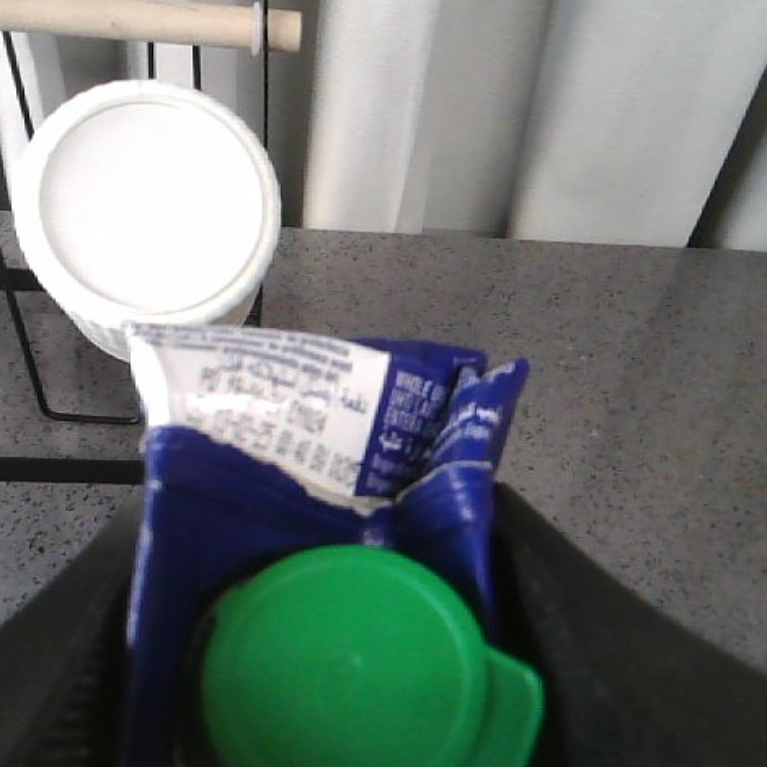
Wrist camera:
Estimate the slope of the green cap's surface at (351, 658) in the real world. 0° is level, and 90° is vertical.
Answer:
29°
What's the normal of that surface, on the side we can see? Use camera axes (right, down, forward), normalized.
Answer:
x=0.02, y=-0.29, z=-0.96
